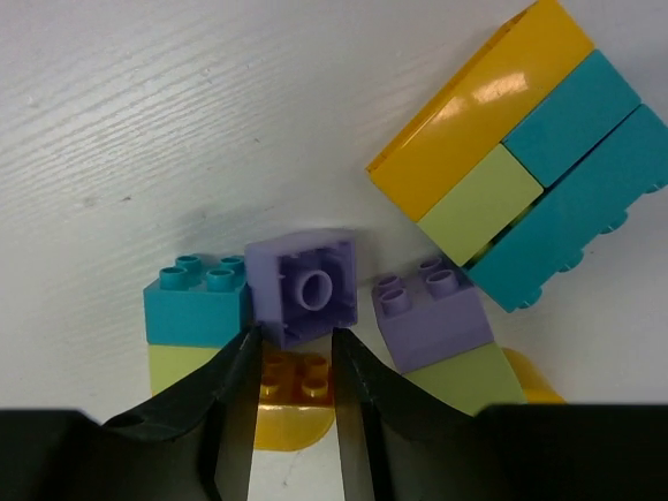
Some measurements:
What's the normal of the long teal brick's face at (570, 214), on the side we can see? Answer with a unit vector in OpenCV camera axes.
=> (0.03, 0.21, -0.98)
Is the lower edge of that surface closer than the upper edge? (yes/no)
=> No
